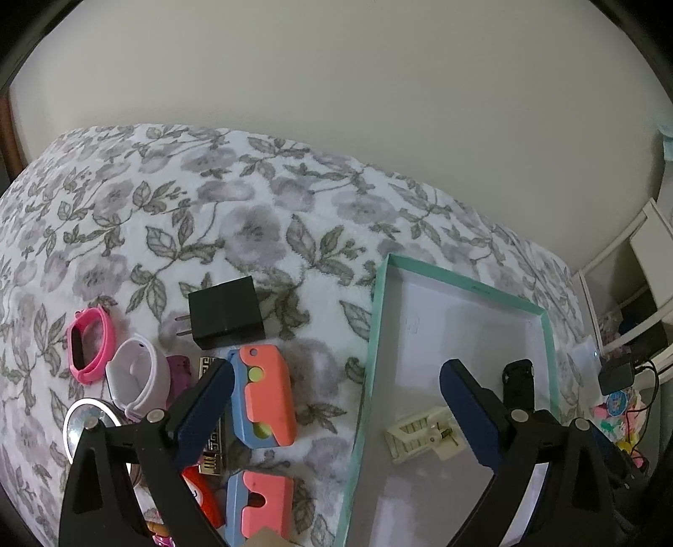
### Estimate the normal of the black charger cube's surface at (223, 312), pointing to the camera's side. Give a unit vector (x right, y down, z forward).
[0.15, -0.54, -0.83]

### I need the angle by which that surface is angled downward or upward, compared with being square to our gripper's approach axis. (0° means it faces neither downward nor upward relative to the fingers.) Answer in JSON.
{"direction": "up", "degrees": 45}

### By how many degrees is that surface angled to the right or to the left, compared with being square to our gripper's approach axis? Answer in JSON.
{"direction": "right", "degrees": 11}

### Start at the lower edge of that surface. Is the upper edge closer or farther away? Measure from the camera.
farther away

